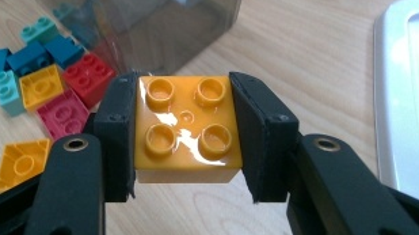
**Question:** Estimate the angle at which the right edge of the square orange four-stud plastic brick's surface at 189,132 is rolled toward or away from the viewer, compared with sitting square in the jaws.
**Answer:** 1 degree away

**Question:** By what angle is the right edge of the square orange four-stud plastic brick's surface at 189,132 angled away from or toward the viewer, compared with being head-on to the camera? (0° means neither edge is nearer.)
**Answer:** 7 degrees away

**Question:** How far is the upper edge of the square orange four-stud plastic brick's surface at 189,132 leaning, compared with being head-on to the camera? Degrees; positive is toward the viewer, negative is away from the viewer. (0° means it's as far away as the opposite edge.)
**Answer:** -21

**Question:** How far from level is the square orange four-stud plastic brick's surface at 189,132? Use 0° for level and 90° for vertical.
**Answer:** 10 degrees

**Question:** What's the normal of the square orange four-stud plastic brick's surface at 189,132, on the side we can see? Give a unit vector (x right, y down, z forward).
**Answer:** [0.17, -0.40, -0.90]

